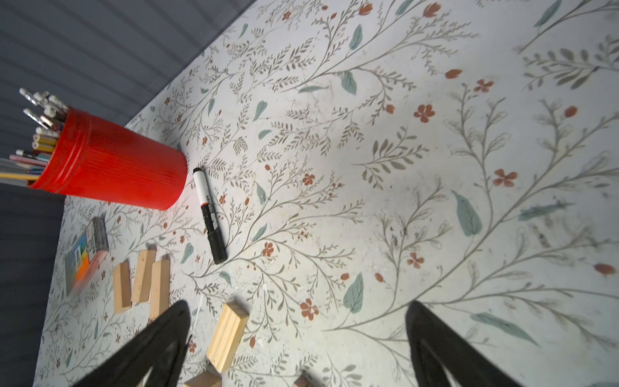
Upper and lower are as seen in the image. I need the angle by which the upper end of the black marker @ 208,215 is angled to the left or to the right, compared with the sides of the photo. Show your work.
Ends: upper 196,168; lower 220,262
Result: left by 14 degrees
